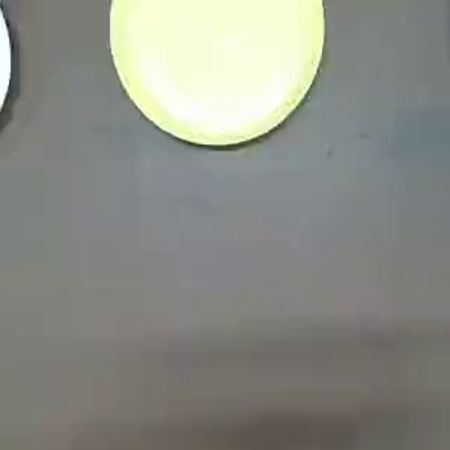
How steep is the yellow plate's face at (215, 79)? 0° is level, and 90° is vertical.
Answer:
2 deg
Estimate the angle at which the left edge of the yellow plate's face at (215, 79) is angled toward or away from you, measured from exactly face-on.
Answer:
5 deg away from me
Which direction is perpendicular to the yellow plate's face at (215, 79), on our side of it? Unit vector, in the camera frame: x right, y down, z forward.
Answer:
x=-0.06, y=-0.04, z=-1.00
